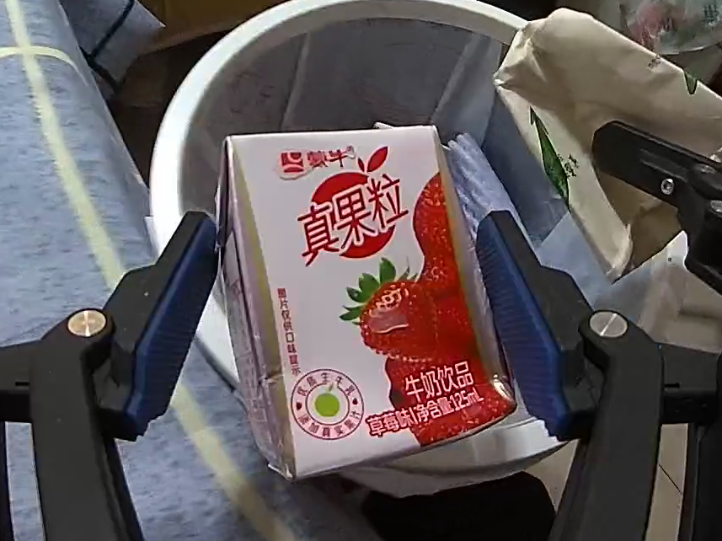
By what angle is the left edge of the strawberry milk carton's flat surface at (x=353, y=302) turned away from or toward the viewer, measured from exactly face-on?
15° toward the viewer
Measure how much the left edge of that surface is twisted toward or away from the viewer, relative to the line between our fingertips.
13° toward the viewer
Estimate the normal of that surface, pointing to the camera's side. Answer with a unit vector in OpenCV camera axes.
(0.27, -0.18, -0.95)
